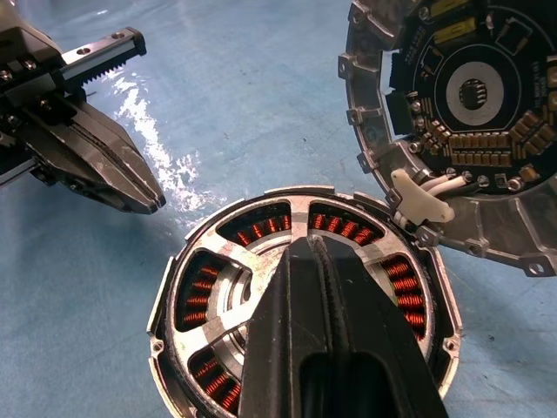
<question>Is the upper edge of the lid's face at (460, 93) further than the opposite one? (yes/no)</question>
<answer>No.</answer>
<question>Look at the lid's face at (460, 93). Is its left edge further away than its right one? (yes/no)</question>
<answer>Yes.</answer>
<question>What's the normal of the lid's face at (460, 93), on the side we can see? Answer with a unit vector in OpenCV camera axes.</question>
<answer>(-0.86, 0.34, -0.39)</answer>
